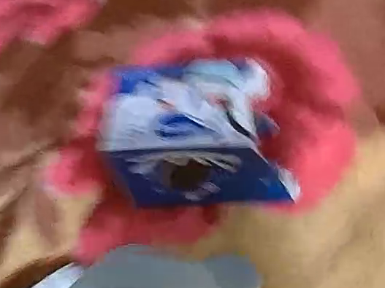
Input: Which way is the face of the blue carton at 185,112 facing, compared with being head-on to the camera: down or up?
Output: Up
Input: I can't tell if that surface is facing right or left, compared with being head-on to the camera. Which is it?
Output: Left
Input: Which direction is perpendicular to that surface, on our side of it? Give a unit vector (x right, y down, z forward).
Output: x=-0.19, y=-0.63, z=-0.76
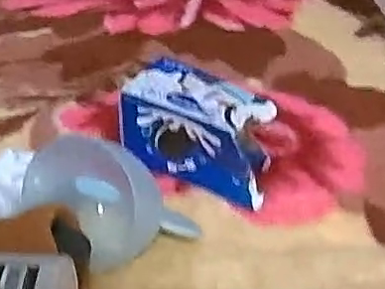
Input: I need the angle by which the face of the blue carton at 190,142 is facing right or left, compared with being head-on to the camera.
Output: 28 degrees left
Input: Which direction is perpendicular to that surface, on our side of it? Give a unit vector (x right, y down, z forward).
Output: x=-0.41, y=0.49, z=-0.77
